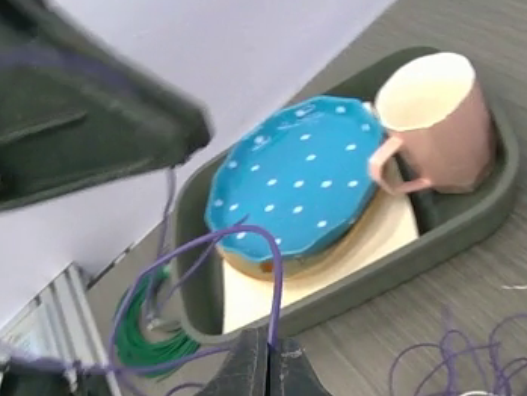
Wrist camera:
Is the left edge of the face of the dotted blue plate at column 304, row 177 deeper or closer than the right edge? deeper
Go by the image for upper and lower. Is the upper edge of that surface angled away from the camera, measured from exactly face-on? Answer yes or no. yes
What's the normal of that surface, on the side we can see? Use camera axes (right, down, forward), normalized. x=-0.53, y=-0.56, z=-0.64
